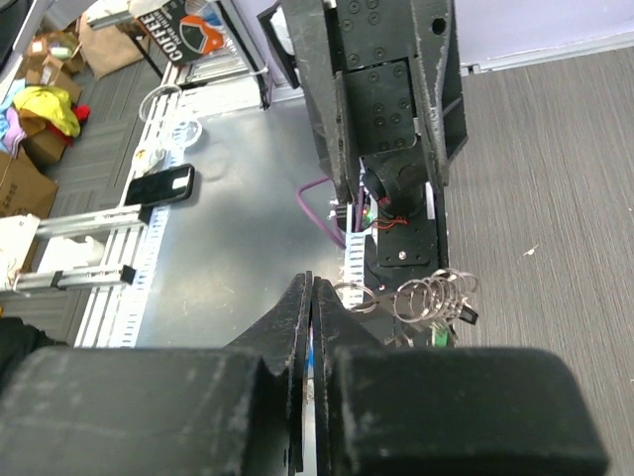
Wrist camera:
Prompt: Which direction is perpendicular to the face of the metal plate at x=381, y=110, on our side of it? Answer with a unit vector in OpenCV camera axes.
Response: x=-0.16, y=0.45, z=-0.88

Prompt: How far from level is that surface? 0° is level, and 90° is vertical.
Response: 53°

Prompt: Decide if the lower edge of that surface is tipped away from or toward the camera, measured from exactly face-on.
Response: away from the camera

